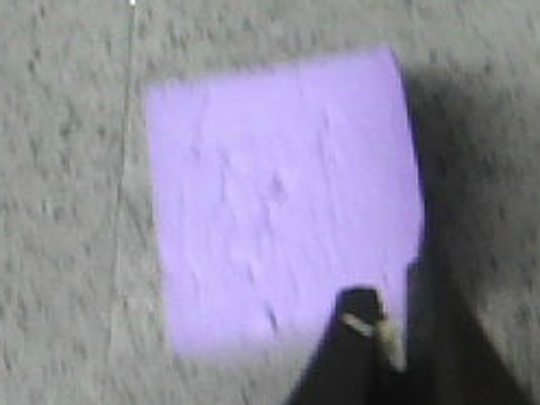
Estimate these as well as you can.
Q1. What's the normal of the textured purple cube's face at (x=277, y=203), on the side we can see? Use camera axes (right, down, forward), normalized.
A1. [-0.13, -0.18, -0.98]

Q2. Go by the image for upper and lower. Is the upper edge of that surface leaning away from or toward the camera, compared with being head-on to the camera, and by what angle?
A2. Away from the camera by 10°

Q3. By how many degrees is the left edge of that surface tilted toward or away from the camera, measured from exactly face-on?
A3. Away from the camera by 7°

